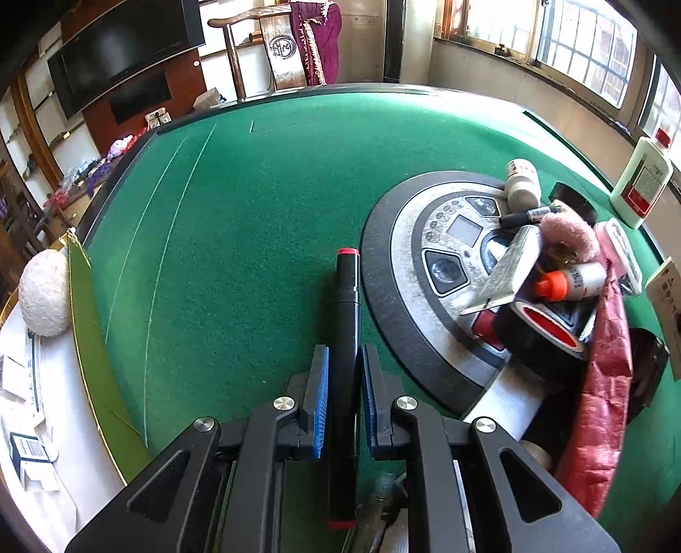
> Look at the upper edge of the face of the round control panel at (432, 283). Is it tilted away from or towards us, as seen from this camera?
Away from us.
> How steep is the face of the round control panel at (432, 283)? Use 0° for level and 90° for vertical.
0°.
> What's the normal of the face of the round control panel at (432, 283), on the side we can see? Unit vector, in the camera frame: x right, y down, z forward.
x=-0.02, y=-0.55, z=-0.83
